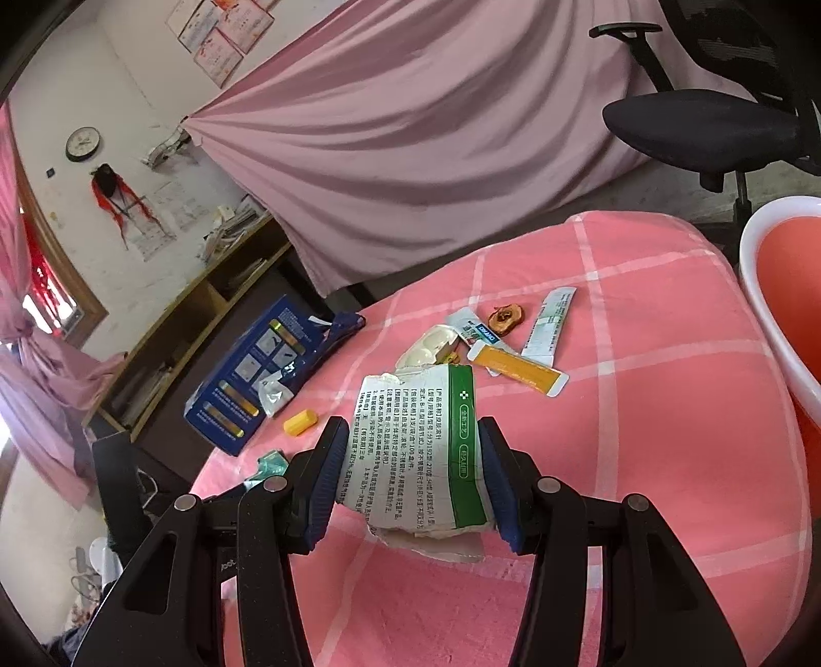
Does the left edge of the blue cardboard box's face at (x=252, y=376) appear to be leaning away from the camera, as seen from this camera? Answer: No
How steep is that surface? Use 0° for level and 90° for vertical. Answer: 83°
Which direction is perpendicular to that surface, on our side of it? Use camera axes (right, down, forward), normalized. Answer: [0.64, -0.12, -0.76]
